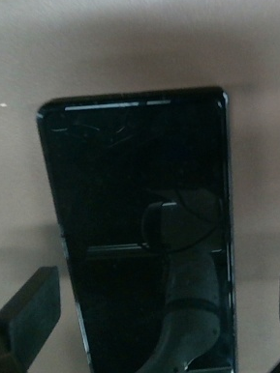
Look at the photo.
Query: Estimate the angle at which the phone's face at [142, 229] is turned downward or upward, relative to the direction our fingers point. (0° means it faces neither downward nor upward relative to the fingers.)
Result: 12 degrees down
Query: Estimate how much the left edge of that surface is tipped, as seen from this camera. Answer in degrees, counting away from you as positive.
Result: 8
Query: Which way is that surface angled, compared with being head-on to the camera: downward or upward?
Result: down
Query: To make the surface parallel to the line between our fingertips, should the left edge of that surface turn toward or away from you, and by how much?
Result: 0 degrees
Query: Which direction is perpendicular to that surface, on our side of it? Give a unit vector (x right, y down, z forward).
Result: (-0.12, 0.43, -0.89)
